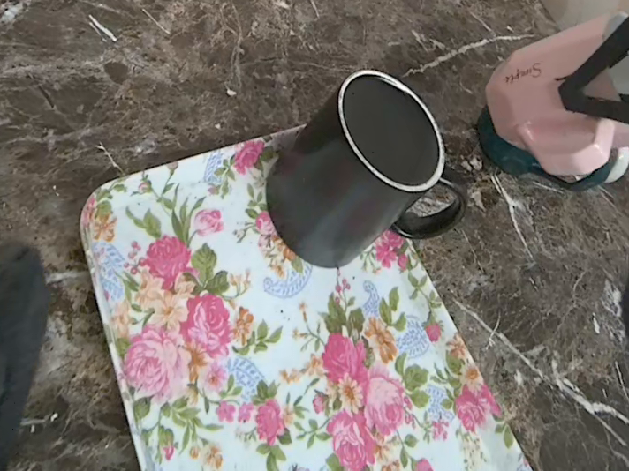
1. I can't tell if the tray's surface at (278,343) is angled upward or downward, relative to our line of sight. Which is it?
Up.
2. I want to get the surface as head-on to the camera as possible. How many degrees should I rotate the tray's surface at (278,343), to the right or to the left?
Turn it 28° left.
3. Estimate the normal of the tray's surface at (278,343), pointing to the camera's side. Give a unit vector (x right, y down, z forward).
x=0.49, y=-0.41, z=-0.77
